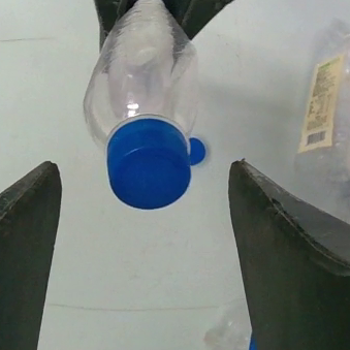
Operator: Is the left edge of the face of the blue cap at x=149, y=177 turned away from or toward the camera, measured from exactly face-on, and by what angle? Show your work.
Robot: Normal (right, down, forward): [0.13, 0.51, -0.85]
Result: 5 deg toward
